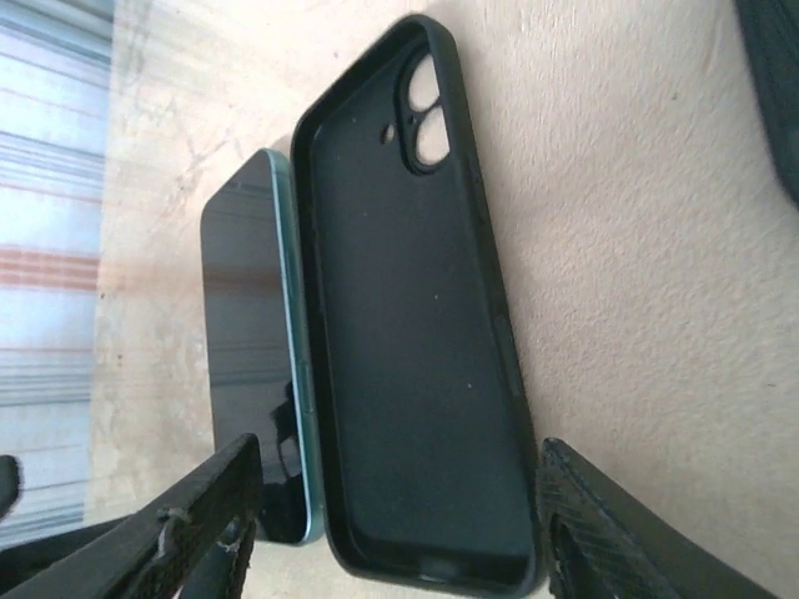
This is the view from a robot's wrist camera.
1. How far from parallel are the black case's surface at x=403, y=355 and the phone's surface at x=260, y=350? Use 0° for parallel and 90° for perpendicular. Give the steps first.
Normal (right, down, forward): (-0.71, -0.07, -0.70)
Other normal: (-0.72, -0.04, -0.70)
Result: 1°.
